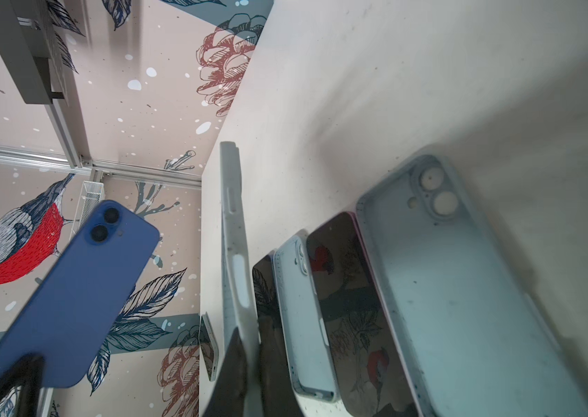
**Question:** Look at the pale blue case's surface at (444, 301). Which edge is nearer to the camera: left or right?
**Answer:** right

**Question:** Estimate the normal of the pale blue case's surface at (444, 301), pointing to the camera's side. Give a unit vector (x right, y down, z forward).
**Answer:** [-0.83, -0.10, -0.55]

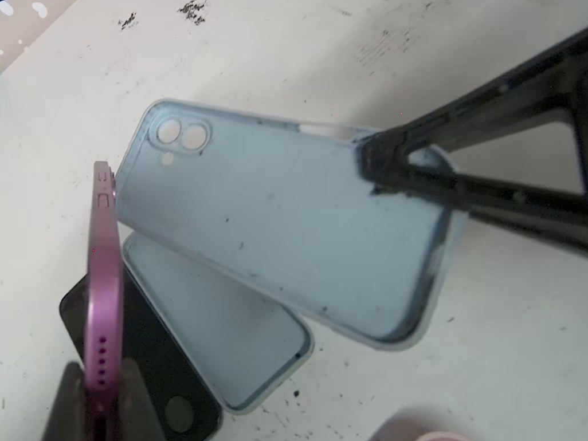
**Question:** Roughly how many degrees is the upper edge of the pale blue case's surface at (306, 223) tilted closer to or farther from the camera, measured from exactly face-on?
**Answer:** farther by 15°

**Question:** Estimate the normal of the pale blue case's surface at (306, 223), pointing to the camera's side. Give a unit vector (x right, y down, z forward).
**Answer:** [-0.08, -0.27, -0.96]

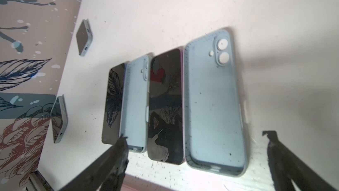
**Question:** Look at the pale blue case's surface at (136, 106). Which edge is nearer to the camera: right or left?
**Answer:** right

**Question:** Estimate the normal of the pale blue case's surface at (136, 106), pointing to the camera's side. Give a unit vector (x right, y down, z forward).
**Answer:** [-0.70, -0.08, -0.71]

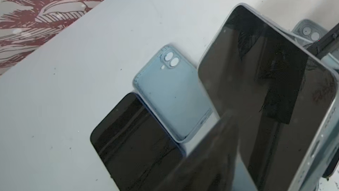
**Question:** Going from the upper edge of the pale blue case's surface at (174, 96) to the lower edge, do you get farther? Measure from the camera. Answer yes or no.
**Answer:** no

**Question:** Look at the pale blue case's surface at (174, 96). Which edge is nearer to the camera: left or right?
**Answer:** right

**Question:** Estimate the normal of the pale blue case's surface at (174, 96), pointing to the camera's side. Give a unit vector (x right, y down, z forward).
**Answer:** [-0.57, -0.34, -0.75]

